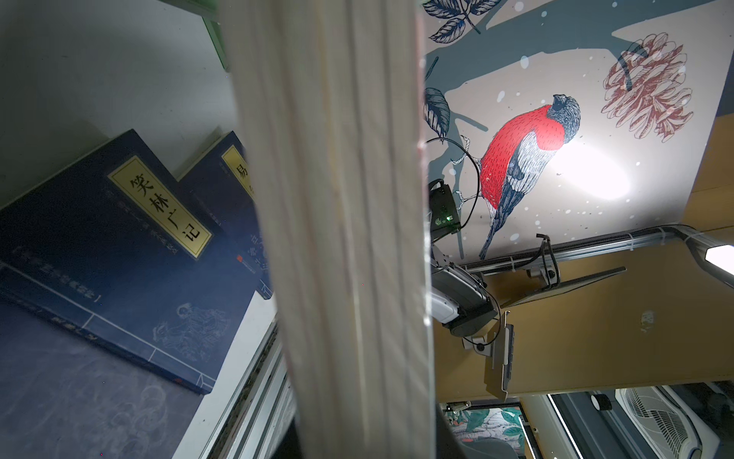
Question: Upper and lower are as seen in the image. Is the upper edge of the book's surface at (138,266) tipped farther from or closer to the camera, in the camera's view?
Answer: farther

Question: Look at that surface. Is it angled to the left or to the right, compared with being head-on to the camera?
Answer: right

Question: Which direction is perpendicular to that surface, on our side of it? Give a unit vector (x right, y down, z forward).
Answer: x=0.94, y=-0.22, z=-0.24

